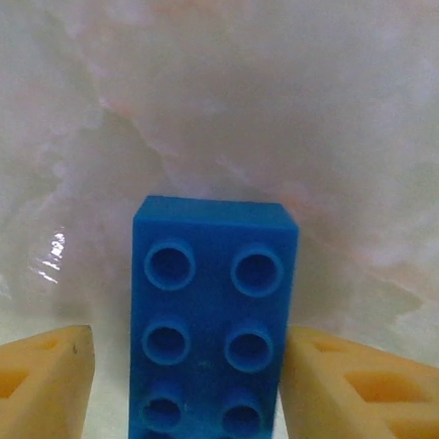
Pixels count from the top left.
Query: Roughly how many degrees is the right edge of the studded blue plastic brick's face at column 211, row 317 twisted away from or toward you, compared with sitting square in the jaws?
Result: toward by 2 degrees
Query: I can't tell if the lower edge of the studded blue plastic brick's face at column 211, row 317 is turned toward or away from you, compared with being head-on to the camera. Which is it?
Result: away
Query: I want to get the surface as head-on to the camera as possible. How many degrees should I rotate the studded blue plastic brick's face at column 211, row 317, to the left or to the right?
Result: turn it left by 2 degrees
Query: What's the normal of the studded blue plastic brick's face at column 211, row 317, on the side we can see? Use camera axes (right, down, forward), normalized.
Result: x=0.05, y=0.25, z=-0.97
